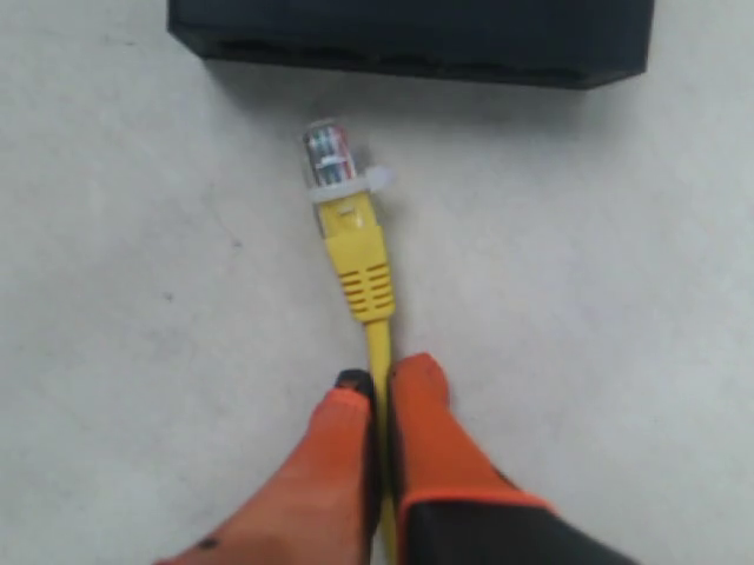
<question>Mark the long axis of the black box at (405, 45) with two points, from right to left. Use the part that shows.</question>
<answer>(648, 50) and (169, 37)</answer>
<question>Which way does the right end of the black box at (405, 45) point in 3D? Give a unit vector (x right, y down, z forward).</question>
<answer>x=1.00, y=0.02, z=0.02</answer>
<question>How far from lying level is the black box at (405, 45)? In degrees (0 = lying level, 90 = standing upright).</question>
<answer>4 deg</answer>
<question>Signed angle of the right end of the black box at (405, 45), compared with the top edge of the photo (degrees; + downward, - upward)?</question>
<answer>2</answer>
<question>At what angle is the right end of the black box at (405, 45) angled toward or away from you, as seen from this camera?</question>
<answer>away by 3 deg</answer>
